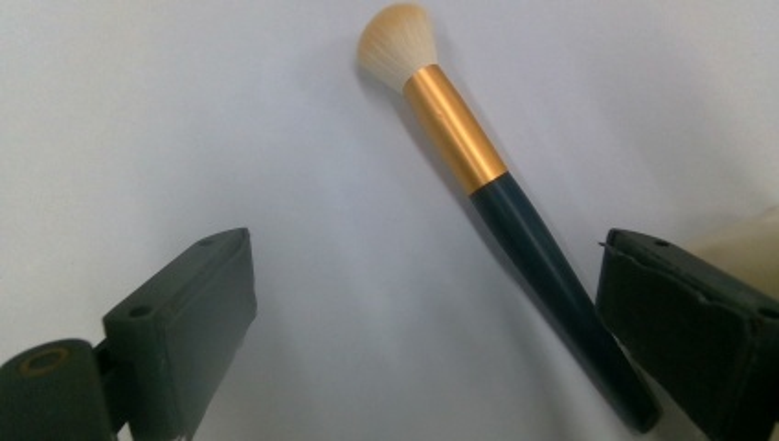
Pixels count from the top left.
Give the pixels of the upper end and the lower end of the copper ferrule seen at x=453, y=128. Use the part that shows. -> x=416, y=71 and x=488, y=183
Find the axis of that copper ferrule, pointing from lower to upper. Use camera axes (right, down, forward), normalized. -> x=-0.52, y=-0.85, z=0.08
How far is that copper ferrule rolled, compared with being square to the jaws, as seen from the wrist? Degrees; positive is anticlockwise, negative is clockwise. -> 34
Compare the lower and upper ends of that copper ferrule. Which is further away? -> the upper end
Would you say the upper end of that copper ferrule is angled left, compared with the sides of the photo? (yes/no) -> yes
